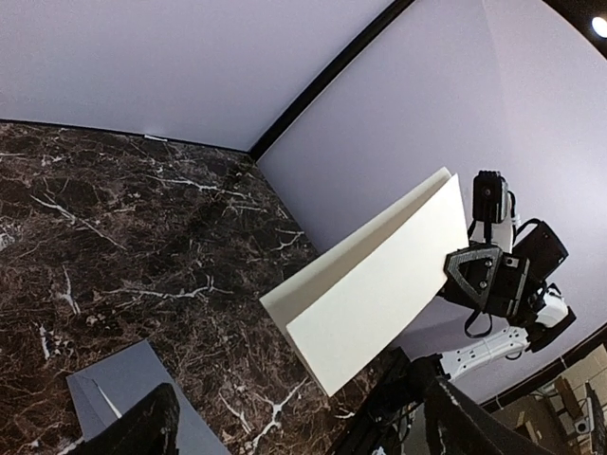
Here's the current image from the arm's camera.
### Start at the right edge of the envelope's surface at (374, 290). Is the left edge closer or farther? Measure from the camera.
closer

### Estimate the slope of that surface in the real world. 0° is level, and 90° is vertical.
51°

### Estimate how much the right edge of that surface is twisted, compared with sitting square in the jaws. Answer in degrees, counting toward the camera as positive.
-33

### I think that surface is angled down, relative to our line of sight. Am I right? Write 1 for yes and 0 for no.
1

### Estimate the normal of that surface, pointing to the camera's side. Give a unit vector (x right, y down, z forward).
[0.55, 0.14, -0.82]

